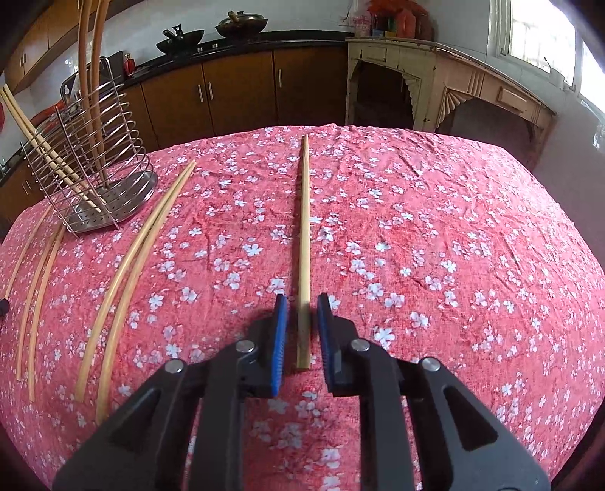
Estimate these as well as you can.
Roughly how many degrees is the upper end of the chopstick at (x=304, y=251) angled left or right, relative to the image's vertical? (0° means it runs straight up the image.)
right by 1 degree
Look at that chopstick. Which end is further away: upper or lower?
upper
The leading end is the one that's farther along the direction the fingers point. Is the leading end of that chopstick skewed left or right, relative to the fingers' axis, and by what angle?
right by 1 degree
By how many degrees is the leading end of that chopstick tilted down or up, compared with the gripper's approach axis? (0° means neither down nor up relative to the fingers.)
up by 34 degrees
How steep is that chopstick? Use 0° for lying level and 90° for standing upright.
1 degree
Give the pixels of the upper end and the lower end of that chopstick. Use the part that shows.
(x=305, y=134) and (x=303, y=369)
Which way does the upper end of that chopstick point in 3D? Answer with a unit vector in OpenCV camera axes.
[0.01, -0.75, 0.66]
